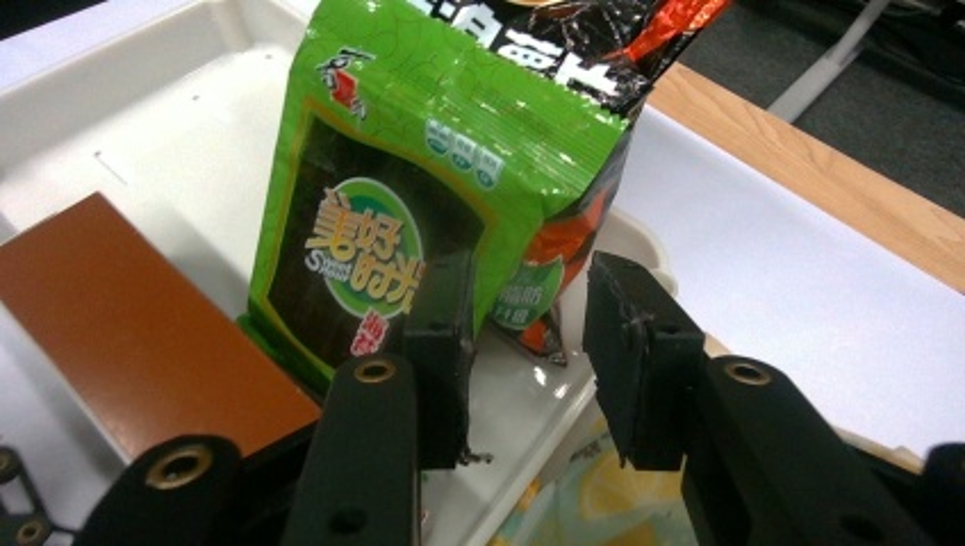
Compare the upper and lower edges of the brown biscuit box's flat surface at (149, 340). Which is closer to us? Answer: The lower edge
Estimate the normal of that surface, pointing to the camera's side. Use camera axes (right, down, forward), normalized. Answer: x=0.05, y=-0.50, z=-0.86
